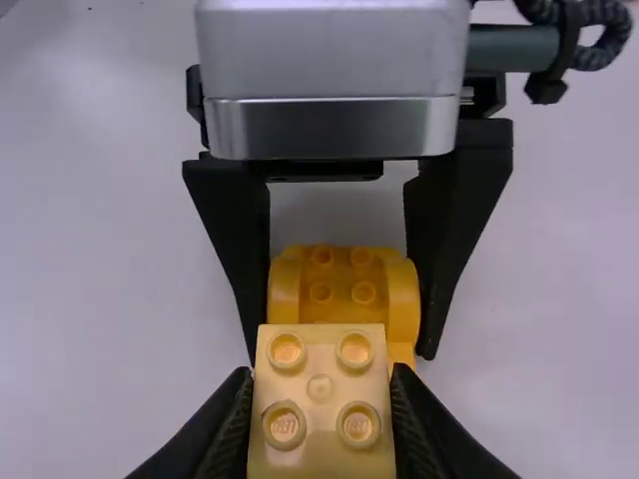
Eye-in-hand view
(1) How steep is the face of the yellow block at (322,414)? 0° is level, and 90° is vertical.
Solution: 4°
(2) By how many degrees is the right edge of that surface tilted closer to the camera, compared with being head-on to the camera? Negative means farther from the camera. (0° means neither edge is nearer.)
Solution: 0
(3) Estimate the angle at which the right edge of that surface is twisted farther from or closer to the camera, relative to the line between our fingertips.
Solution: farther by 1°
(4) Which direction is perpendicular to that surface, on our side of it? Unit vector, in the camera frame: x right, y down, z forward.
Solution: (0.00, -0.51, -0.86)
